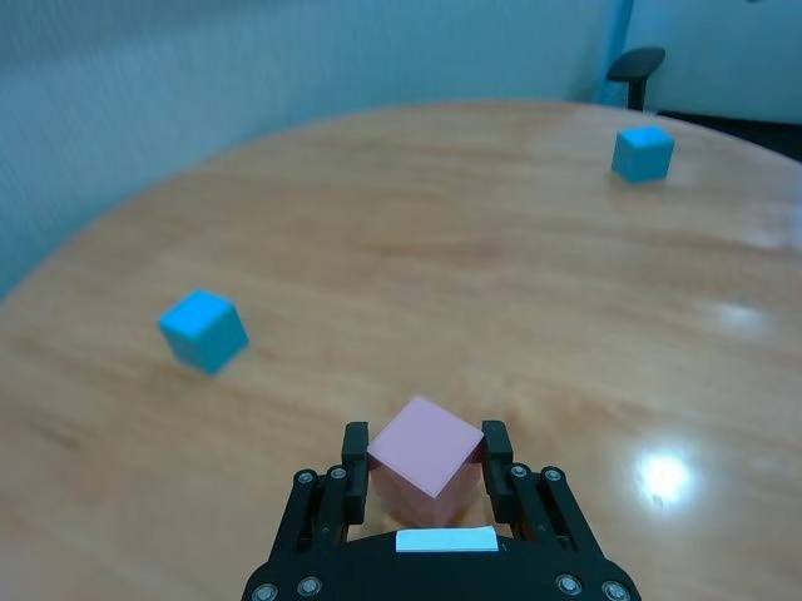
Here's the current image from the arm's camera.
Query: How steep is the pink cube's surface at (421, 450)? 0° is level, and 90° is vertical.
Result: 2 degrees
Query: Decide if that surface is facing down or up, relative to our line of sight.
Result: up
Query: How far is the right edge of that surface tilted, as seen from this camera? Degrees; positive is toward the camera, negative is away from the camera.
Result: 3
